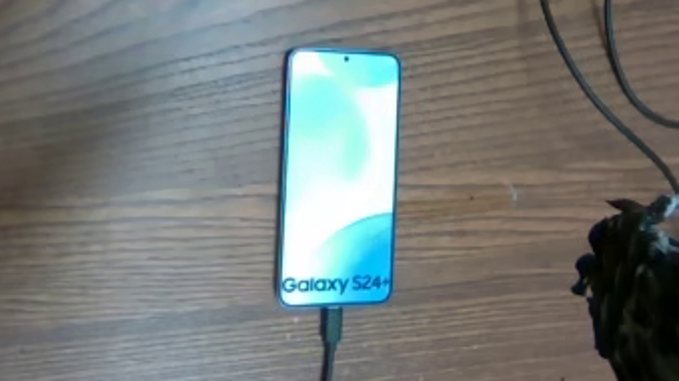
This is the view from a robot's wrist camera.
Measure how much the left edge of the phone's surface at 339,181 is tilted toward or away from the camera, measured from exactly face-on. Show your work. Normal (right, down, forward): x=0.36, y=0.19, z=-0.91
Result: Toward by 21°.
